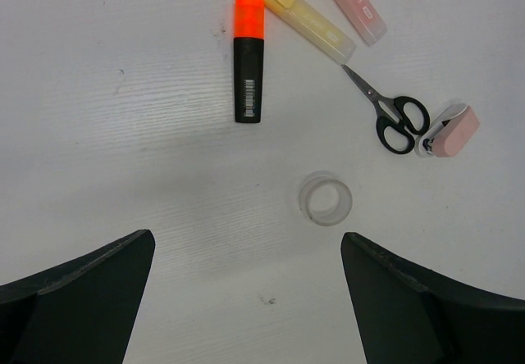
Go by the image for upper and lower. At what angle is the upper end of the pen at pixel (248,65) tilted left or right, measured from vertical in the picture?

0 deg.

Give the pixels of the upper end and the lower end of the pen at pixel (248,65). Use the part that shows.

(249,0) and (248,122)

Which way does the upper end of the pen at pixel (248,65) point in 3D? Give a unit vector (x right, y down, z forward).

x=0.02, y=-0.98, z=-0.19

